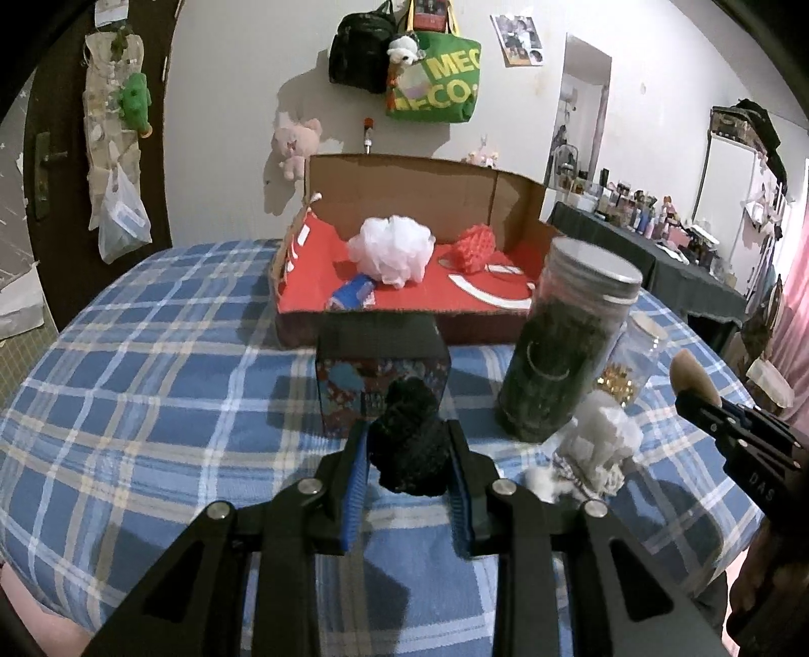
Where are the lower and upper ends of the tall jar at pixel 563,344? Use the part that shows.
520,439 and 597,246
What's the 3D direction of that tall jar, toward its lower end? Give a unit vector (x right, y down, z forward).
(-0.07, 0.85, 0.52)
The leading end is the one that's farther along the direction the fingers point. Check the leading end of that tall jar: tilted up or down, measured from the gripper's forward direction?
down
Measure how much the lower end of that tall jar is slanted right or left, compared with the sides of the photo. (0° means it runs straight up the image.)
left by 22°
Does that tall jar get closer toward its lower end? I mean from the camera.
no
